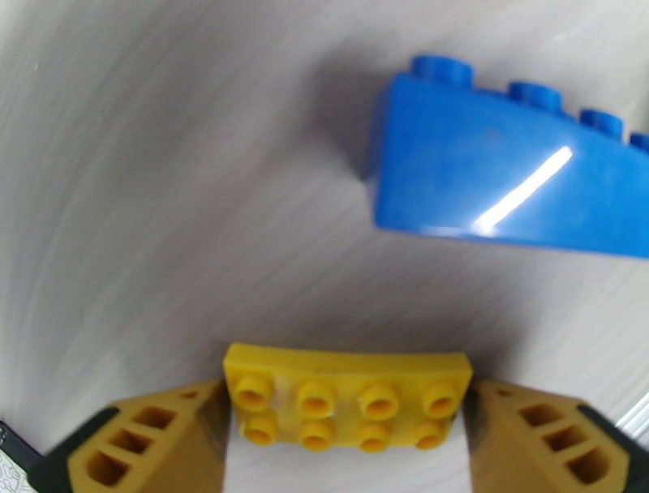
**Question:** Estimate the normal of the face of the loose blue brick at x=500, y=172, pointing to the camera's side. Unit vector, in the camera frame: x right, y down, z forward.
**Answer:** [-0.07, 0.36, -0.93]

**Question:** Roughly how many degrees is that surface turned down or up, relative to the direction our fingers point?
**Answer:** 8° up

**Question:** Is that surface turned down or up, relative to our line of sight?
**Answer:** down

